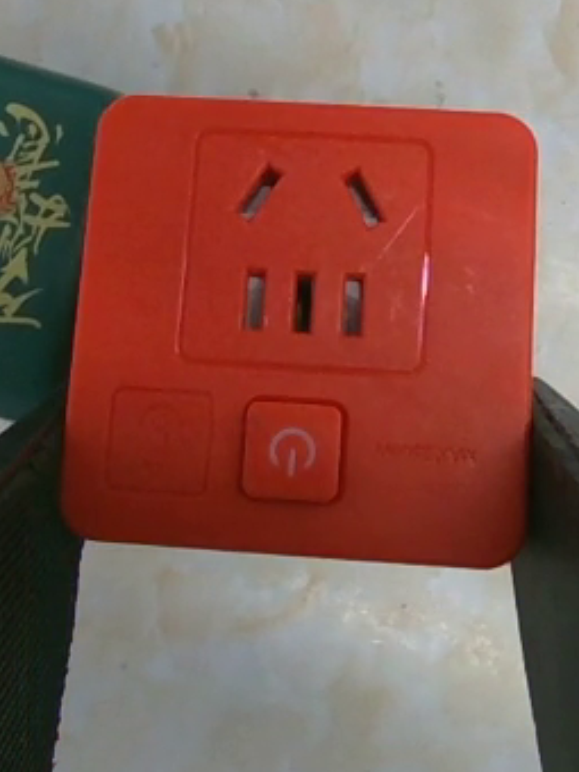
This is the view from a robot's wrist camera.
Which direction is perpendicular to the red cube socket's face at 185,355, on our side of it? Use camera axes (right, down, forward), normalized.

[-0.04, -0.07, -1.00]

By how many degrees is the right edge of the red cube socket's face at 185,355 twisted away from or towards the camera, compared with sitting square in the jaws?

Towards by 2°.

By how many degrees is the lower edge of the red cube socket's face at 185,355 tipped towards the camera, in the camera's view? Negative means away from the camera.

6

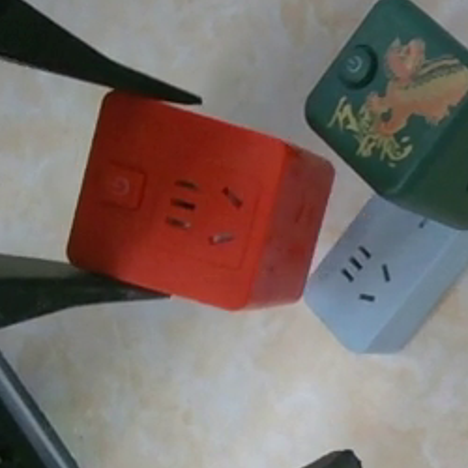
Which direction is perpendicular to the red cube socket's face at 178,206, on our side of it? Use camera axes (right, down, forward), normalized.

[-0.34, 0.01, -0.94]

